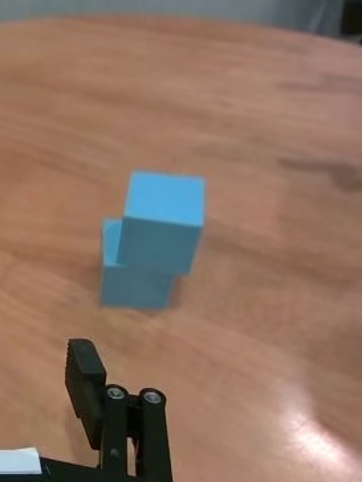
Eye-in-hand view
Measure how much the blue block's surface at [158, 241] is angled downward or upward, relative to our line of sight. 45 deg down
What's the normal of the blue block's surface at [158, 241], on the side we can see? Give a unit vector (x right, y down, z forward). (-0.02, 0.70, -0.71)
